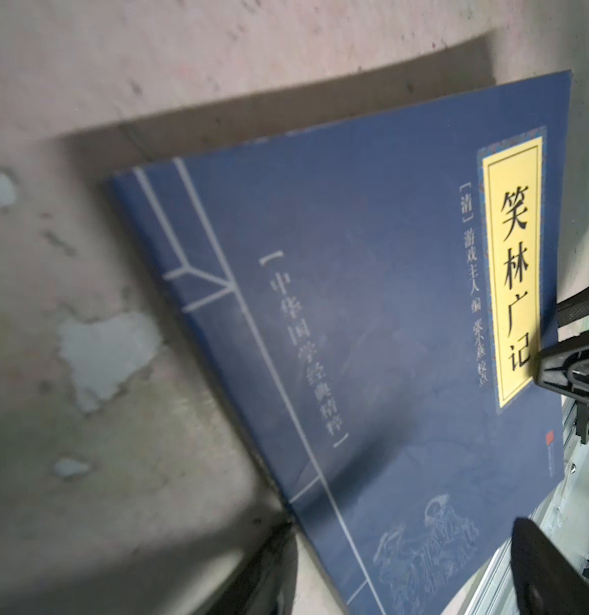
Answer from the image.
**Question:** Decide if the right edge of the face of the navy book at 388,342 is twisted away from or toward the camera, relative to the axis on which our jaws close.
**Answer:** Away from the camera.

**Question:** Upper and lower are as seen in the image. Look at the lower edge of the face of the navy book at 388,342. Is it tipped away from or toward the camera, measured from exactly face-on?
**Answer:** Away from the camera.

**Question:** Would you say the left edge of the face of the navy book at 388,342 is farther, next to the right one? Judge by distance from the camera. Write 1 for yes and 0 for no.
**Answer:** 0

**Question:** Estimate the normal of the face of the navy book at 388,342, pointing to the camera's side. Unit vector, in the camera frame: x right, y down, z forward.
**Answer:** [0.37, 0.20, -0.91]

